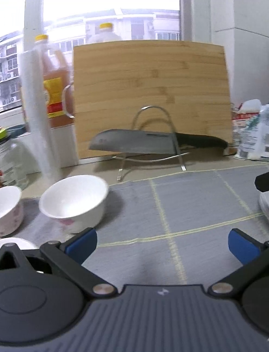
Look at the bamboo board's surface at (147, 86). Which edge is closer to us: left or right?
the left edge

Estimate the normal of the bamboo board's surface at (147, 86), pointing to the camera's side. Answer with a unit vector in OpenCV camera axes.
(0.10, 0.18, -0.98)

